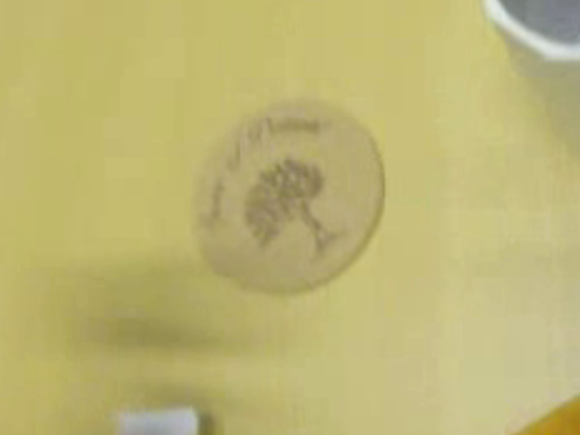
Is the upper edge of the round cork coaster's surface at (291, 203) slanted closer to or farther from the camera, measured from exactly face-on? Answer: Farther from the camera.
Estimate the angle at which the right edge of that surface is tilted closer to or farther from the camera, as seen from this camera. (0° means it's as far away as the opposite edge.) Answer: Closer to the camera by 29 deg.
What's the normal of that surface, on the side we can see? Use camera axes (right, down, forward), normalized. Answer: (-0.46, -0.28, -0.84)
